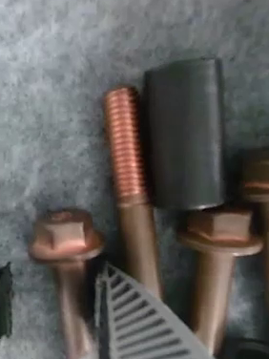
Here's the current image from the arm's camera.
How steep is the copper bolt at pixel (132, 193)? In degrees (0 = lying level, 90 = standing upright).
1 degree.
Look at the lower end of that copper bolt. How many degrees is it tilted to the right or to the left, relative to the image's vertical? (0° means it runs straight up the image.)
9 degrees right.
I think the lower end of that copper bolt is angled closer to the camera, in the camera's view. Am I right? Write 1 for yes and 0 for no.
0
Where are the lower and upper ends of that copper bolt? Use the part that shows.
(148, 297) and (116, 88)
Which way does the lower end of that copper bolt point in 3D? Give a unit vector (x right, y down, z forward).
[0.16, 0.98, 0.12]
